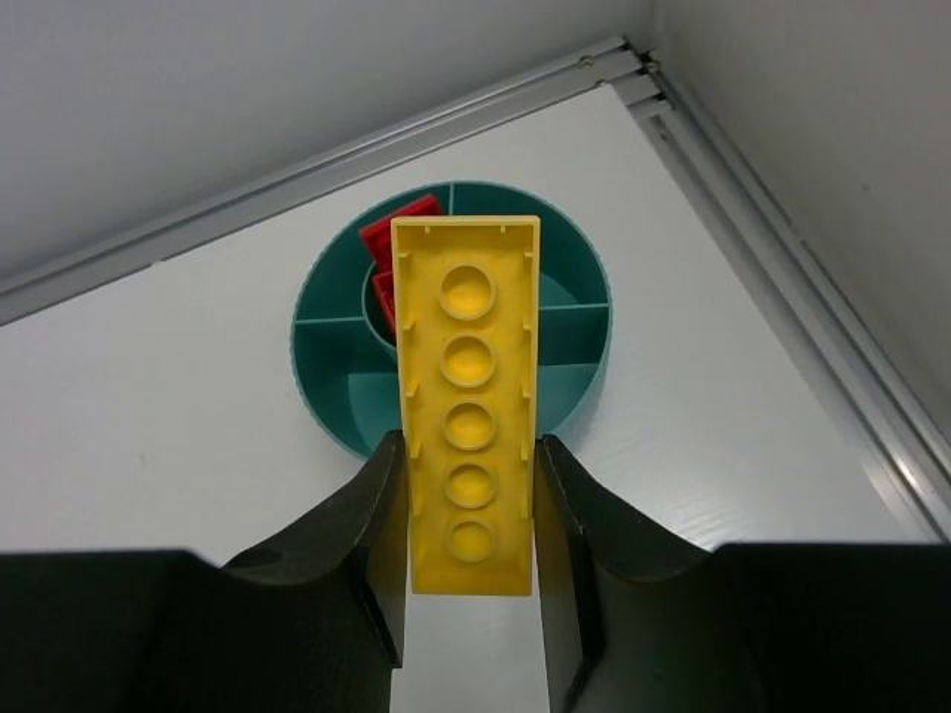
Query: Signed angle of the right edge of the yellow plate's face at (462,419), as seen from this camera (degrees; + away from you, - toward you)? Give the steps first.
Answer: Normal (right, down, forward): [0.01, 0.24, -0.97]
Result: 0
